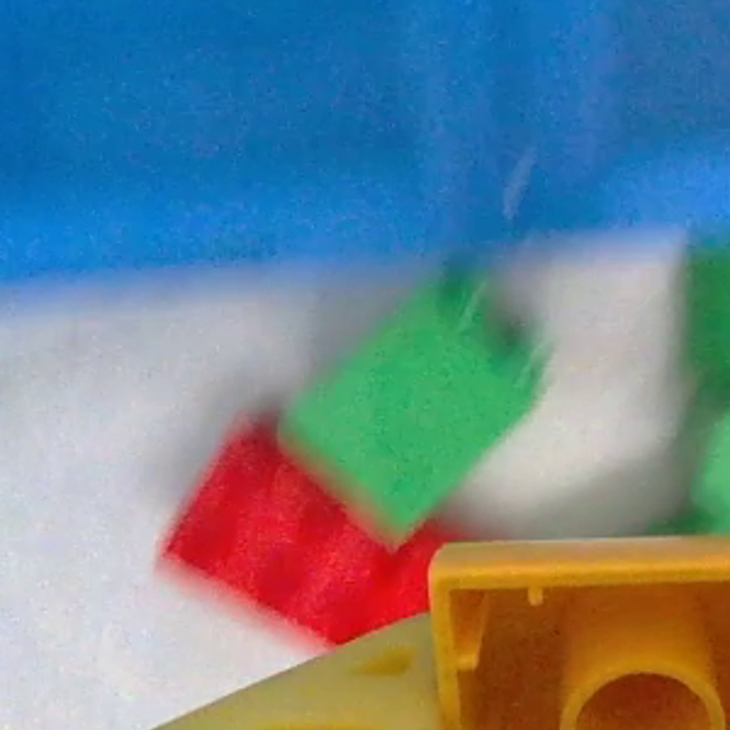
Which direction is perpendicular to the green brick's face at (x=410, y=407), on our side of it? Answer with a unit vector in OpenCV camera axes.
(-0.15, 0.15, -0.98)
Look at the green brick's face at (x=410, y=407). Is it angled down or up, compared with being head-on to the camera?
down
